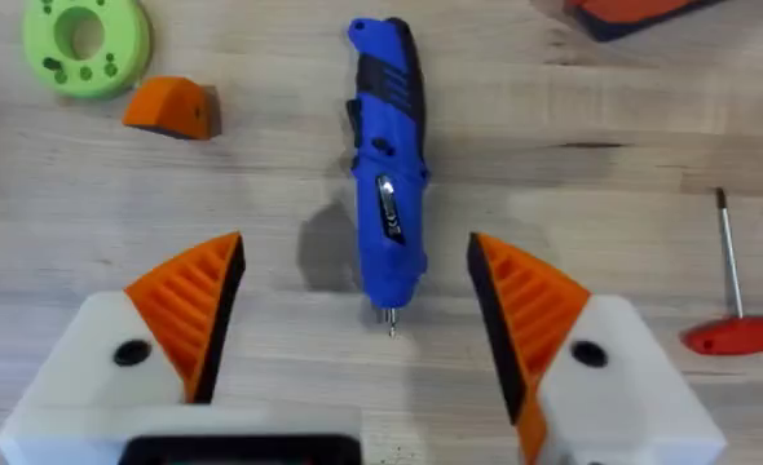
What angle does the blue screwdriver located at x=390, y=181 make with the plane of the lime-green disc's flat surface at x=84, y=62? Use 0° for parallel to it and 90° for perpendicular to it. 2 degrees.
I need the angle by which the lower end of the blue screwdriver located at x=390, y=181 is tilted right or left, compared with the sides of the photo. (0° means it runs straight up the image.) 0 degrees.
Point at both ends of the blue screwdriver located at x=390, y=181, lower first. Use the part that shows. x=391, y=336 and x=389, y=17
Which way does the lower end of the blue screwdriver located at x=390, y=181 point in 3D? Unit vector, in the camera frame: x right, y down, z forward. [0.01, 1.00, 0.06]
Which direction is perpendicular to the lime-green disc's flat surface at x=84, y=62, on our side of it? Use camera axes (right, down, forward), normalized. [0.01, 0.10, -0.99]
